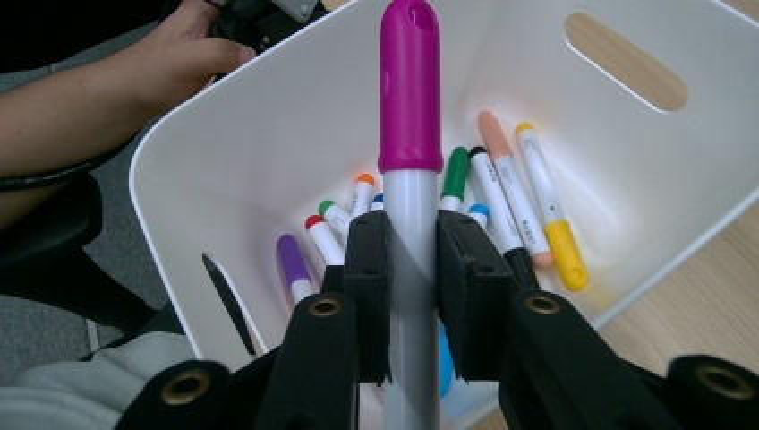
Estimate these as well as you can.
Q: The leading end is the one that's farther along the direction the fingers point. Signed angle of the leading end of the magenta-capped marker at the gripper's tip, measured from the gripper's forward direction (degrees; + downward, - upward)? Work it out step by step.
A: Ends: upper x=410, y=0; lower x=412, y=172
Axis, lower to upper (right, down, forward): x=0.00, y=-1.00, z=0.03
Fingers: x=-0.01, y=-0.31, z=0.95
Result: -71
